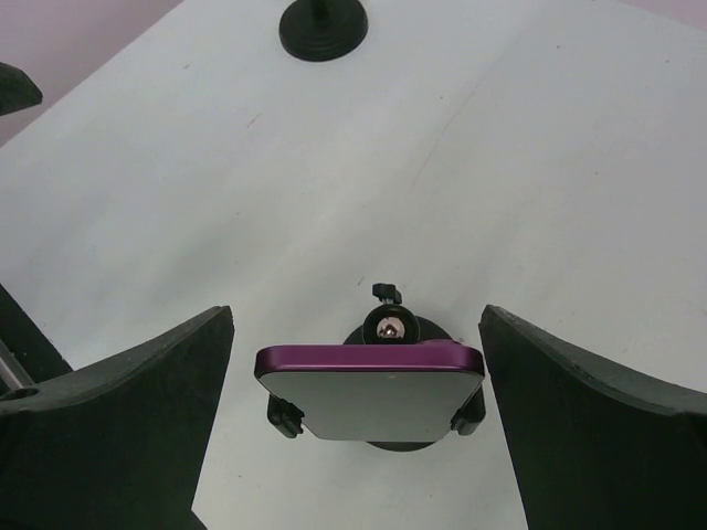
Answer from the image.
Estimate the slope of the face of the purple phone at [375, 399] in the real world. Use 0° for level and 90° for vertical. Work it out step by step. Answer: Normal (right, down, forward): [-0.02, 0.86, -0.50]
Up: [-0.12, -0.39, -0.91]
Result: 83 degrees
